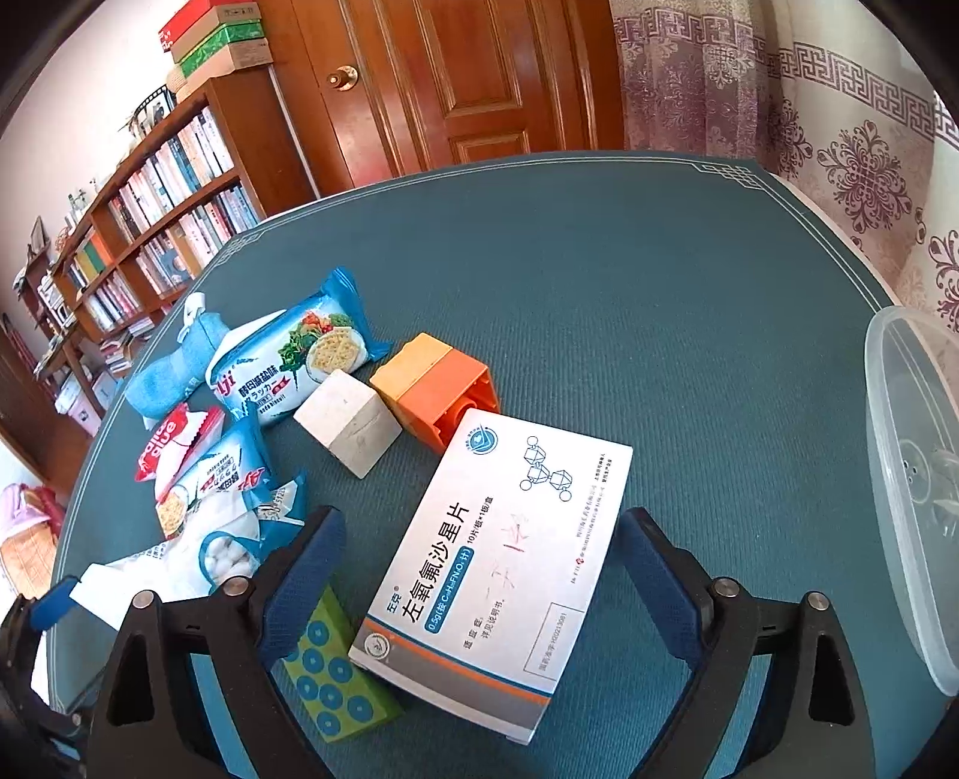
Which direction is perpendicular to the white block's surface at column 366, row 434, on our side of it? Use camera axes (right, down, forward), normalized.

(0.78, 0.37, -0.51)

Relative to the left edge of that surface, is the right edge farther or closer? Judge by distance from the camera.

farther

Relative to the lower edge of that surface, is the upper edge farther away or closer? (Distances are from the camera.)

closer

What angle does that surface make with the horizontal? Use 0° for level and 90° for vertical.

89°

